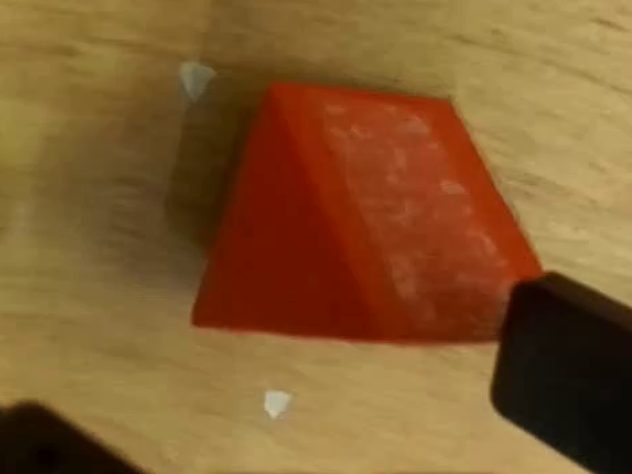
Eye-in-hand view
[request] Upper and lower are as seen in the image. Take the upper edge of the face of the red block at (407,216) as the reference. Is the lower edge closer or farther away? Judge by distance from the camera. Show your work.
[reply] Normal (right, down, forward): (0.46, -0.52, -0.72)
Result: Closer
